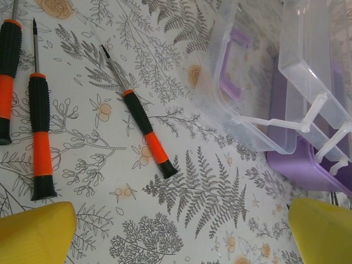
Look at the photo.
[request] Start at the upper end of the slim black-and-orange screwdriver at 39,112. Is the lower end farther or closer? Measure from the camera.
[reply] closer
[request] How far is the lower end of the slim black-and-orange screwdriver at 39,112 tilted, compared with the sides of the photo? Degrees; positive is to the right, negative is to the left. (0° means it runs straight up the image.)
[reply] 3
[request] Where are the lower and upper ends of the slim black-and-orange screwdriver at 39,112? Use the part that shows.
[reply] 44,198 and 34,19
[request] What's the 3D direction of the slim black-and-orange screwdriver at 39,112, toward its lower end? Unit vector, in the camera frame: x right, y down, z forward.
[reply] (0.18, 0.96, -0.20)
